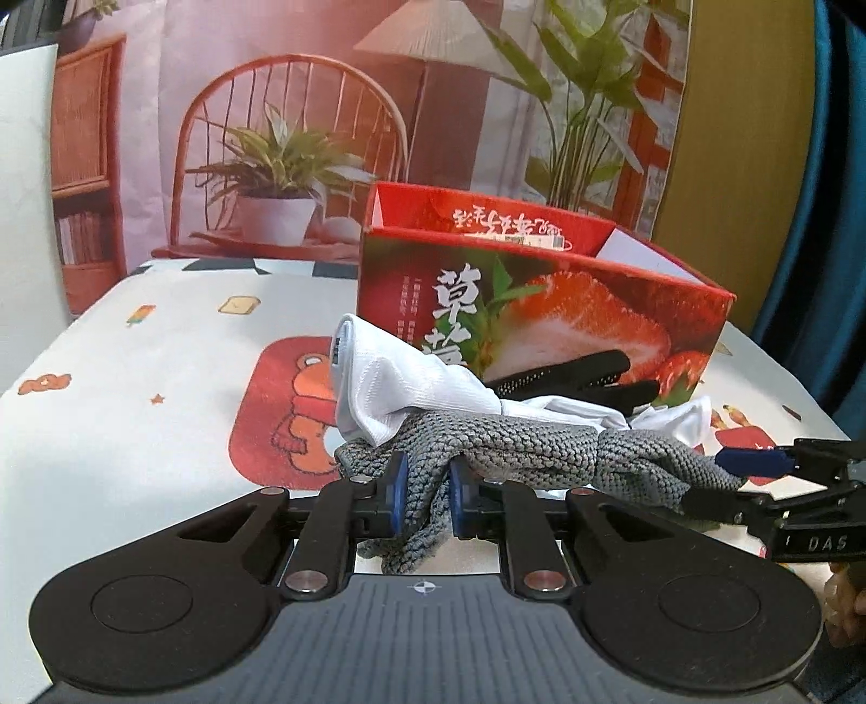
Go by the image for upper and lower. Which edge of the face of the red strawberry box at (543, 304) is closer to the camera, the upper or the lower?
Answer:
Upper.
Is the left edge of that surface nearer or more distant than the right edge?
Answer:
Nearer.
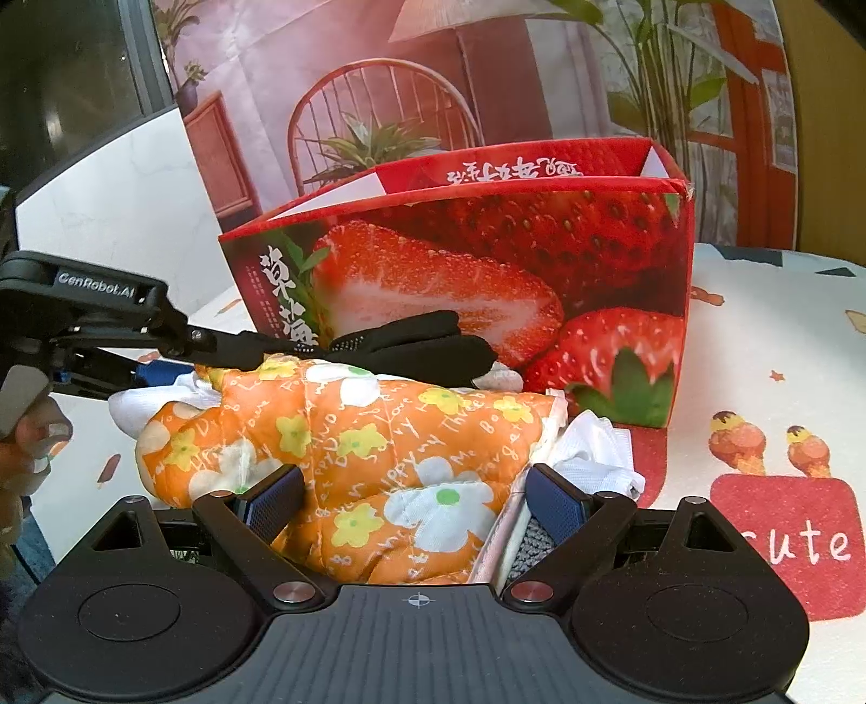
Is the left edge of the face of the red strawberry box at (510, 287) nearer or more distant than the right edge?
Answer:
More distant.
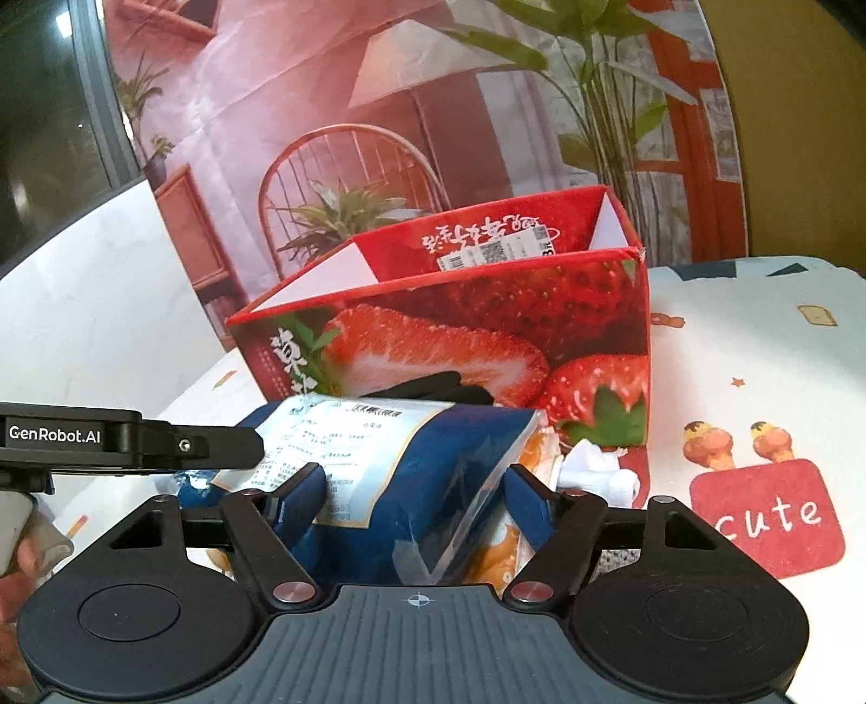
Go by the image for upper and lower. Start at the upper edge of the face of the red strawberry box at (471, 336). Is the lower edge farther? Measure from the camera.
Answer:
Yep.
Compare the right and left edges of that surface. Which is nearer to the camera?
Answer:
Right.
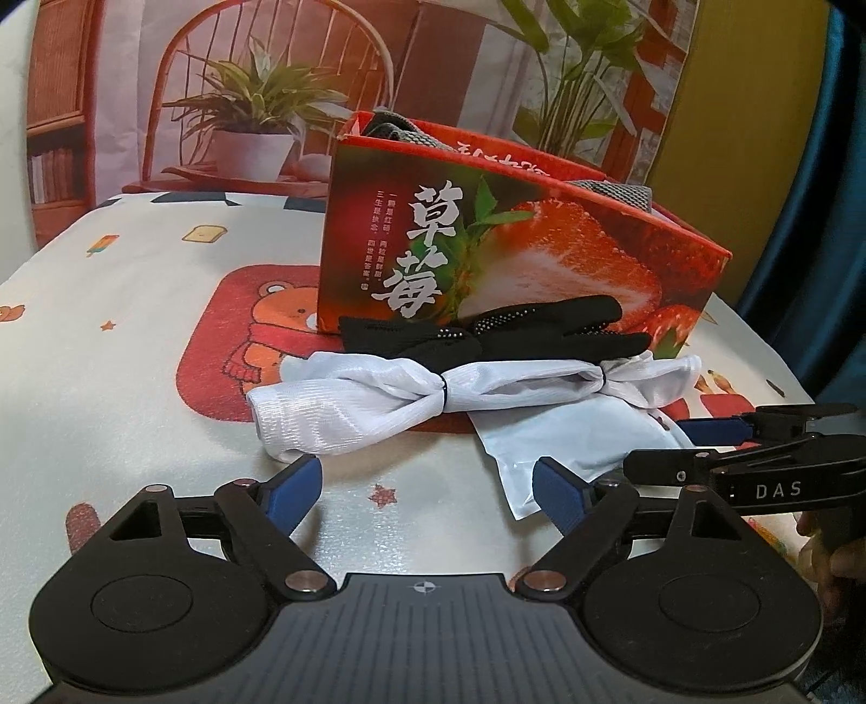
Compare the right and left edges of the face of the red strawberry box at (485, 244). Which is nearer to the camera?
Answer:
Left.
